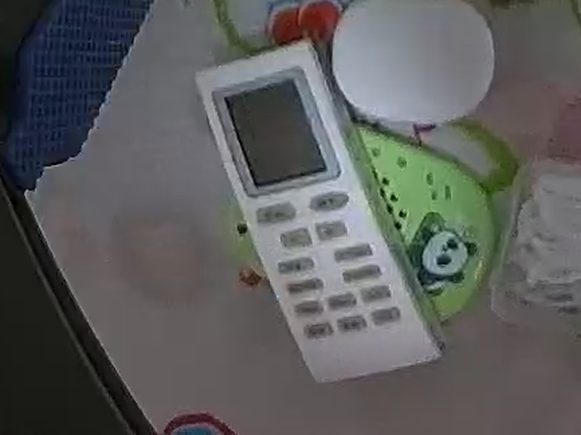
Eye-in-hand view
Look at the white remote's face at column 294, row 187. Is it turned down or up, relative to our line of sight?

Down

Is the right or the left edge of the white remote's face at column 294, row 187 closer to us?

The right edge

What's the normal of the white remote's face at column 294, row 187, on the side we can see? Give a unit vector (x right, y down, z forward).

(-0.32, 0.17, -0.93)

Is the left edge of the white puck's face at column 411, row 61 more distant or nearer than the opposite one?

More distant

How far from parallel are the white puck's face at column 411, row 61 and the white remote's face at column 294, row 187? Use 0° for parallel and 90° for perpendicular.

3°

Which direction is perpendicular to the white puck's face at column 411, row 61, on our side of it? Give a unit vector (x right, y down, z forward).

(-0.31, 0.23, -0.92)

